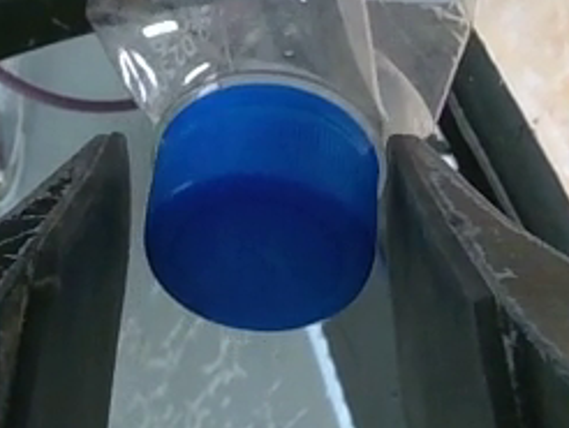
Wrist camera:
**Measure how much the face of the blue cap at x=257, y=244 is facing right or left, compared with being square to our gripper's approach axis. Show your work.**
Normal (right, down, forward): [-0.02, 0.54, -0.84]
Fingers: [0.00, -0.87, 0.48]
Result: 2° left.

